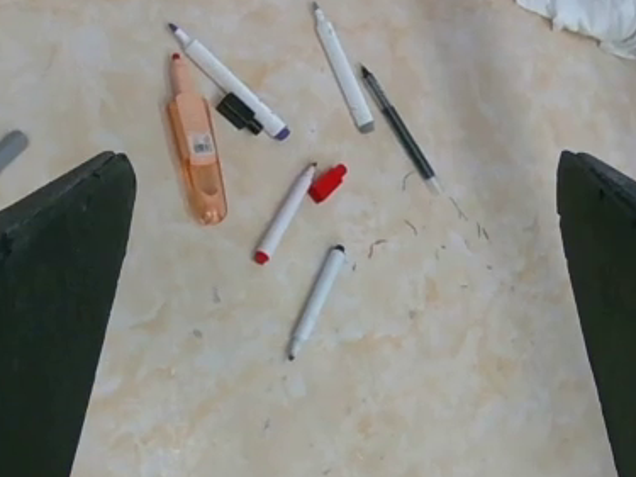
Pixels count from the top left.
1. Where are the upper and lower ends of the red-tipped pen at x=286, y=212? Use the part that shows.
x=313, y=163 and x=257, y=263
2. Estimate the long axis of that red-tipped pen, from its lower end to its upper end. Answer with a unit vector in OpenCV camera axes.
x=0.39, y=-0.77, z=0.51
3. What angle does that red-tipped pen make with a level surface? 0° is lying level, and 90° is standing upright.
2 degrees.
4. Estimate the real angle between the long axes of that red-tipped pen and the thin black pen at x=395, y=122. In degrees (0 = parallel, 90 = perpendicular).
67 degrees.
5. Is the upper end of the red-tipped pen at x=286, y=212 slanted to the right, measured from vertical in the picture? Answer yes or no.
Yes.
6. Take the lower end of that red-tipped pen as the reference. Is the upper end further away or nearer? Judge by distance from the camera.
Further away.
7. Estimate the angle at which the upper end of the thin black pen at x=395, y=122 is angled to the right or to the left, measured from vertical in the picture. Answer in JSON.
{"direction": "left", "degrees": 32}
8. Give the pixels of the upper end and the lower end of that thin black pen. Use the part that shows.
x=359, y=65 and x=432, y=180
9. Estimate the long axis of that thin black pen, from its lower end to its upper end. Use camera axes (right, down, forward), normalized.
x=-0.53, y=-0.84, z=-0.08
